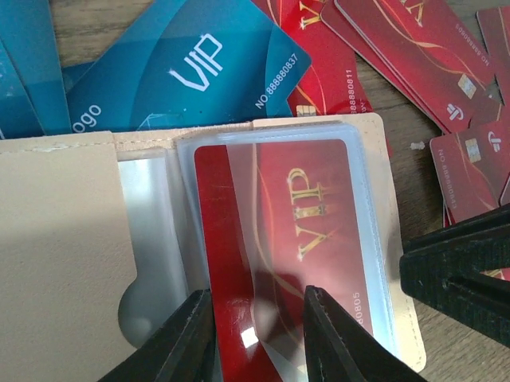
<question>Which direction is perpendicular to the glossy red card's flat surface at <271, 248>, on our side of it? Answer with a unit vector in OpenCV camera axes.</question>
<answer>(0.36, -0.11, -0.93)</answer>
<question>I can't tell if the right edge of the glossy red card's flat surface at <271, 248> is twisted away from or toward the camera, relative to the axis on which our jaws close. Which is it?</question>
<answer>Away from the camera</answer>
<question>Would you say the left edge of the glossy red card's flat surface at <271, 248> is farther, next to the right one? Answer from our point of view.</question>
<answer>No</answer>
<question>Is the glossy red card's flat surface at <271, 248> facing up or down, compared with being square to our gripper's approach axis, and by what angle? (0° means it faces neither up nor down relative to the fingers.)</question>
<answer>Up by 31°</answer>
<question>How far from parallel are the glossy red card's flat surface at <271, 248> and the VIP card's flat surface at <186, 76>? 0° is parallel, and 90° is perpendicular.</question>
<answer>2°</answer>
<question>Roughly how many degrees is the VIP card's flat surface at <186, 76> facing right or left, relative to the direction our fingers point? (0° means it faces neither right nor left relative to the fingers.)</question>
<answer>Right by 23°</answer>
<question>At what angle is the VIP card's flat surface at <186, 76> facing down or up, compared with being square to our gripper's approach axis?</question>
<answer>Up by 31°</answer>
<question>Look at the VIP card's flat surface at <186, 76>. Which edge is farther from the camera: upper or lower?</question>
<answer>The upper edge</answer>
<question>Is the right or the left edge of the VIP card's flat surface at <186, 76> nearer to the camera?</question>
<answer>The left edge</answer>
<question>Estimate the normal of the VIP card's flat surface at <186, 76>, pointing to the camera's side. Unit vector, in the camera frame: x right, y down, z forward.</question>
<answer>(0.32, -0.11, -0.94)</answer>
